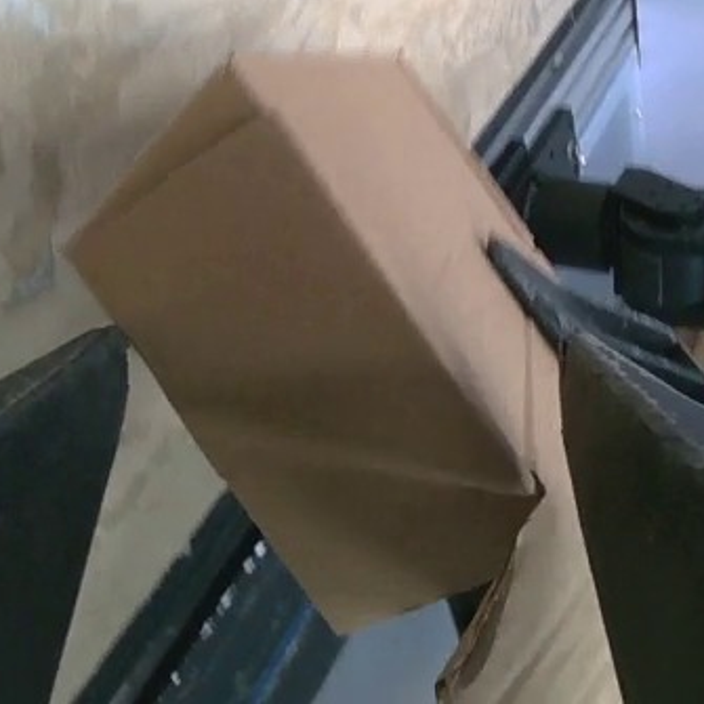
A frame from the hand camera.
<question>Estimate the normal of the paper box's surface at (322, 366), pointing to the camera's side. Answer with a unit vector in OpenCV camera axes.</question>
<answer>x=-0.27, y=0.47, z=-0.84</answer>
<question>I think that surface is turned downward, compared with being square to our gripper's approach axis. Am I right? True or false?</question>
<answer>False.</answer>
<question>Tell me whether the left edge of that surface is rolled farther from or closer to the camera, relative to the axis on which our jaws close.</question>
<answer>Farther.</answer>
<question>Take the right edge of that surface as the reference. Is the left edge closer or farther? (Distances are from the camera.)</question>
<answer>Farther.</answer>
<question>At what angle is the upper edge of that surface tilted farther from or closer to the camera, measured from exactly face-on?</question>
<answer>30° closer.</answer>
